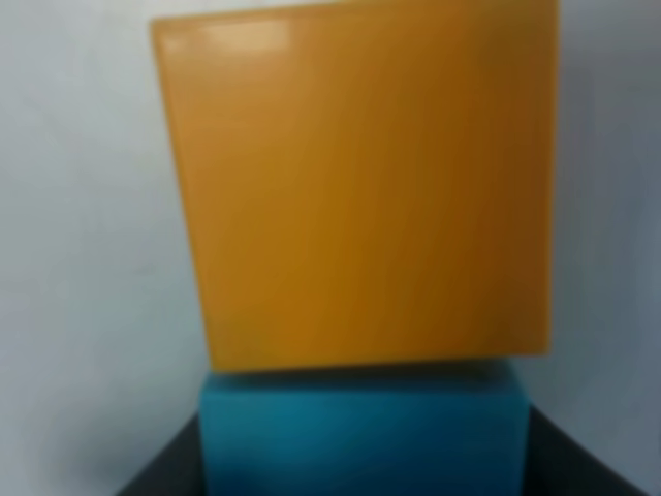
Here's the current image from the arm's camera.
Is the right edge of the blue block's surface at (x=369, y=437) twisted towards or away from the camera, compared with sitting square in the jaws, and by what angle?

Towards by 5°.

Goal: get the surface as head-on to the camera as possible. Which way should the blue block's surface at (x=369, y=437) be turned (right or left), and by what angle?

Turn it right by 1°.

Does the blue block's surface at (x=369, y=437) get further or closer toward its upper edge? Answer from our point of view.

Closer.

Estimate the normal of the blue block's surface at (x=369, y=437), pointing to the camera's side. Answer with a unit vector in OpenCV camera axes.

x=-0.06, y=0.32, z=-0.95

